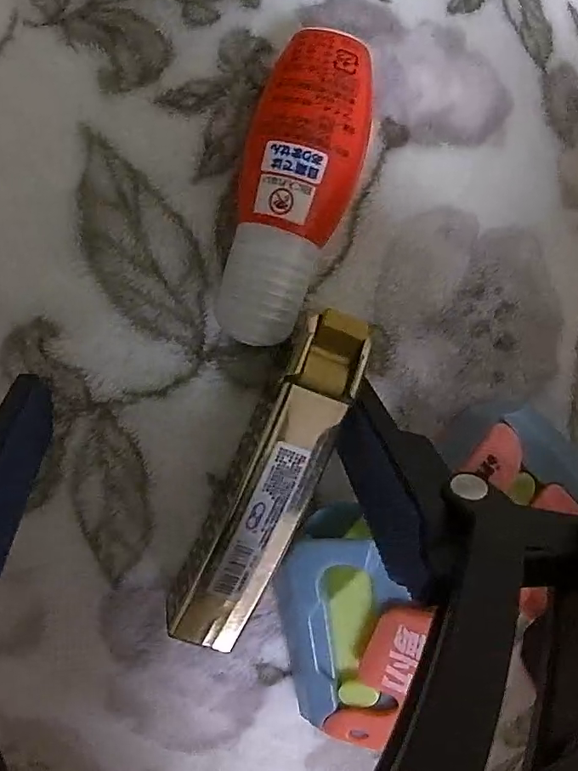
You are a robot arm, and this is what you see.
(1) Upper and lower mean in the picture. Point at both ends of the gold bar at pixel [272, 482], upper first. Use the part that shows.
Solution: [346, 314] and [185, 642]
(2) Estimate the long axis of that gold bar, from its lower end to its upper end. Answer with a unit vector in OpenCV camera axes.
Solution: x=0.39, y=-0.92, z=-0.01
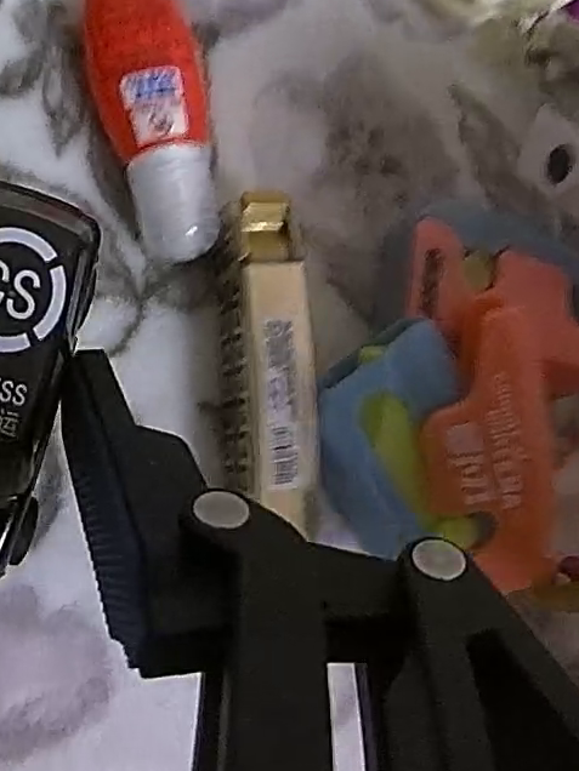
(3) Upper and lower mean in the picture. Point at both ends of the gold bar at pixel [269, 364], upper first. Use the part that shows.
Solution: [258, 191] and [268, 536]
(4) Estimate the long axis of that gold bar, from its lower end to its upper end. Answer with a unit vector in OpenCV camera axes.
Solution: x=-0.05, y=-1.00, z=0.08
